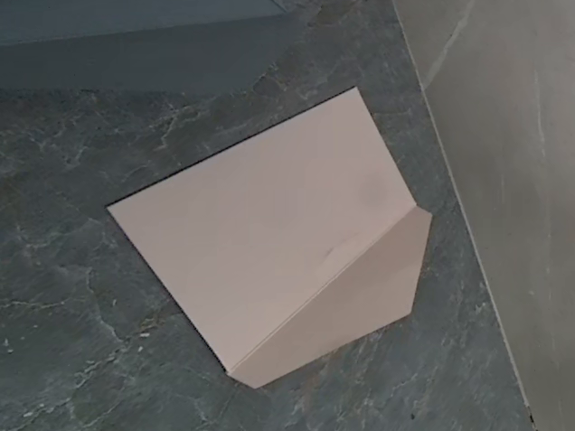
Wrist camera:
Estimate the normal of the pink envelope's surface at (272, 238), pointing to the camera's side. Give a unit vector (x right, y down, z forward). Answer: x=0.71, y=-0.23, z=-0.67
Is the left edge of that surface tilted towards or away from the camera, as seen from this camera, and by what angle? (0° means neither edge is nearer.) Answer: Towards by 45 deg.
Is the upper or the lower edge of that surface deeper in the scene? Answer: Upper.
